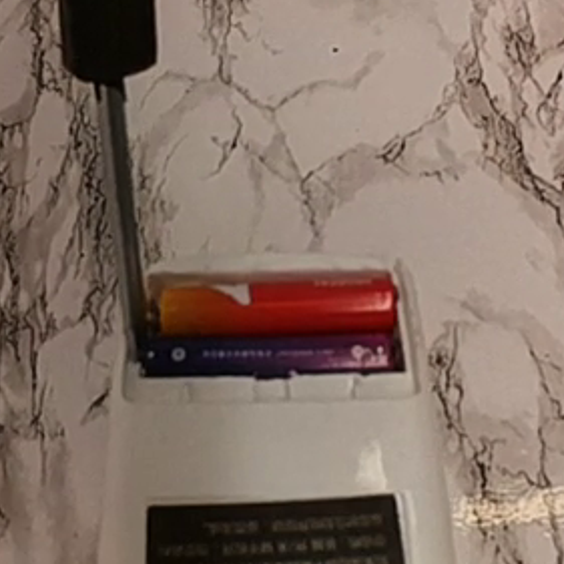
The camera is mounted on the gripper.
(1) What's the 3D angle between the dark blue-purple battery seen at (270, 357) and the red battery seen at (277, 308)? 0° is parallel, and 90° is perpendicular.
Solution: 2°
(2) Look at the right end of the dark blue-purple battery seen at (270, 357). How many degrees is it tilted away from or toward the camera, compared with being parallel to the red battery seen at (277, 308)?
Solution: away by 1°
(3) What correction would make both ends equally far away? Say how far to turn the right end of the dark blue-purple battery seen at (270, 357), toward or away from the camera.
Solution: turn it toward the camera by 4°
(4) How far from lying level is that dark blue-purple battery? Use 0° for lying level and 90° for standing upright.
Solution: 19°
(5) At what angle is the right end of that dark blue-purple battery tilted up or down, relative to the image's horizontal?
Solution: up by 2°
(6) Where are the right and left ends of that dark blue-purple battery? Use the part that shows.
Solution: (400, 351) and (141, 361)
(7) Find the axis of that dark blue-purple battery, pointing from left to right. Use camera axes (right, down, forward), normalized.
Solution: x=1.00, y=-0.03, z=0.08
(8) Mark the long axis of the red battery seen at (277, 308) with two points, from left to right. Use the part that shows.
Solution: (158, 314) and (396, 301)
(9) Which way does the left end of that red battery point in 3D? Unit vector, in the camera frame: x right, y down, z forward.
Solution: x=-1.00, y=0.05, z=-0.06
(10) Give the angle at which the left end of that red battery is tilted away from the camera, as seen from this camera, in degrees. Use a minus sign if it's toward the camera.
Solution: -3
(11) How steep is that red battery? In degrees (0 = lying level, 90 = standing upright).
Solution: 17°
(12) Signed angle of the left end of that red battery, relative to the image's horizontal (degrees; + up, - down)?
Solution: -3
